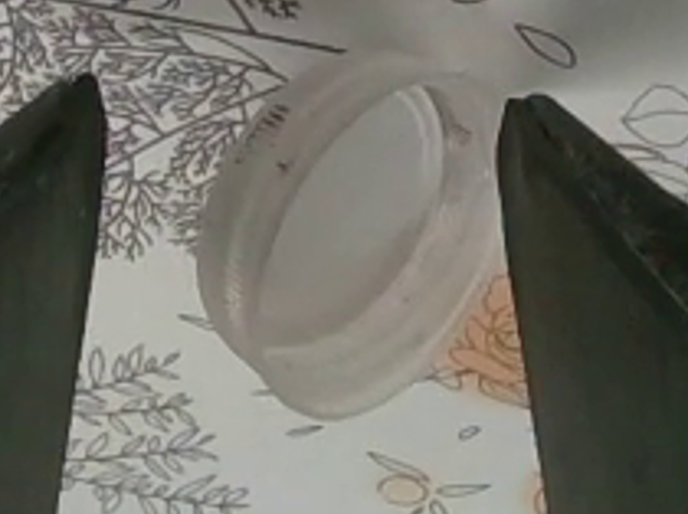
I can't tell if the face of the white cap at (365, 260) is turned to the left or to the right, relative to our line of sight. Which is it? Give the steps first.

Normal (right, down, forward): x=0.29, y=0.56, z=-0.78
Result: right

